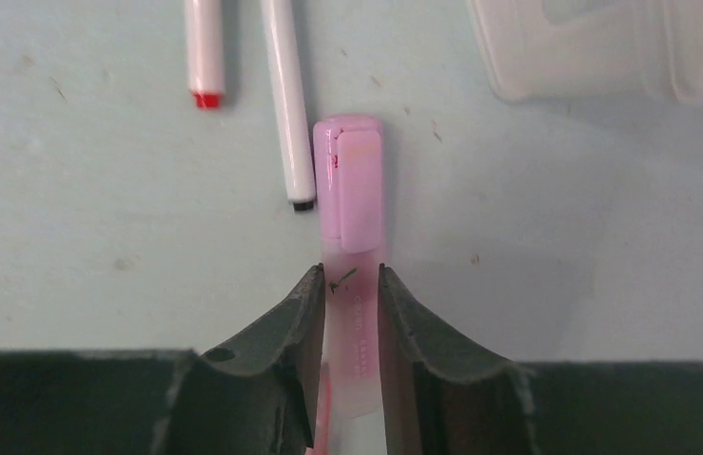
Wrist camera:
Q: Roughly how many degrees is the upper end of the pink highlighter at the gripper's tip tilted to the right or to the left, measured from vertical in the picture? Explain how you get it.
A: Ends: upper <349, 115>; lower <354, 417>
Result: Left by 1°
